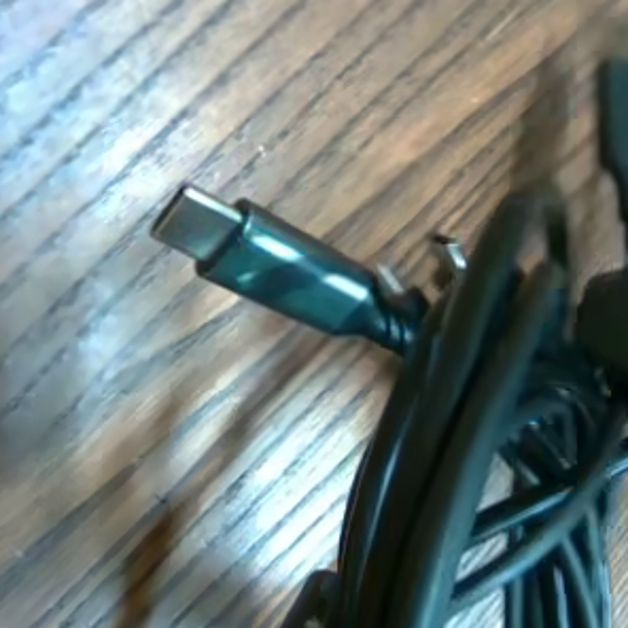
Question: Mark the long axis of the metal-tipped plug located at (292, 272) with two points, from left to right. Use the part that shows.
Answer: (163, 205) and (413, 335)

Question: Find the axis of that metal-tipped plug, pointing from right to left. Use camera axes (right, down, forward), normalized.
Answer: x=-0.84, y=-0.41, z=-0.36

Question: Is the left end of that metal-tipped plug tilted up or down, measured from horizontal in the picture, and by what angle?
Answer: 27 degrees up

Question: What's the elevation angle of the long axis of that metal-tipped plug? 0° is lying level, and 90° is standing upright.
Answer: 4 degrees

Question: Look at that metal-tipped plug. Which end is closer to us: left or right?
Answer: left

